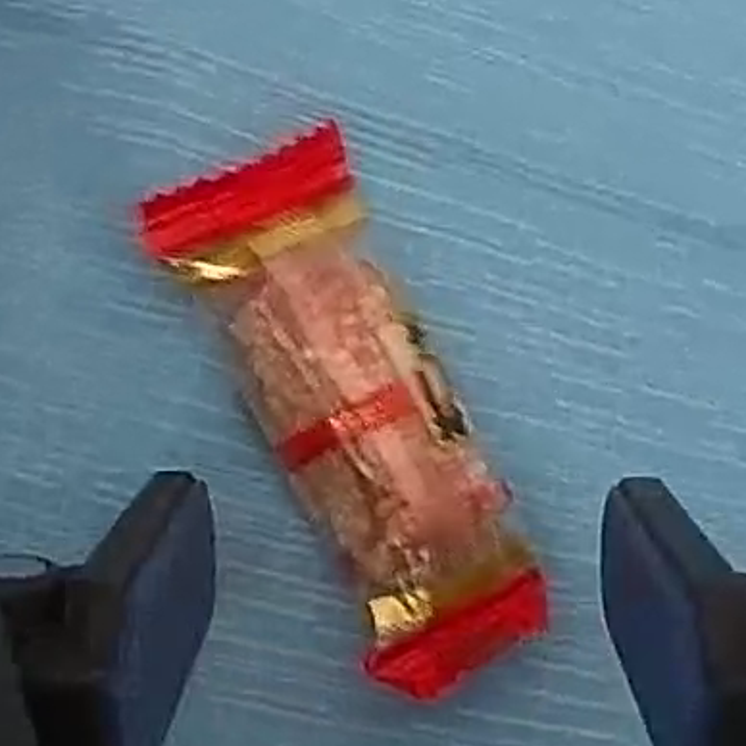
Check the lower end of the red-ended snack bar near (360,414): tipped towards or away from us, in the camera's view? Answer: Towards us.
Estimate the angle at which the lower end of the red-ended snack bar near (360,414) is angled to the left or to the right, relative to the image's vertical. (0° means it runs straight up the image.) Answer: To the right by 26°.
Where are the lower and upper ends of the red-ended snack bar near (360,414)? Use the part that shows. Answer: (487,670) and (236,156)
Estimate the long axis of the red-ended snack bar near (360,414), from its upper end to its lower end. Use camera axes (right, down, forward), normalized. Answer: (0.43, 0.88, -0.18)
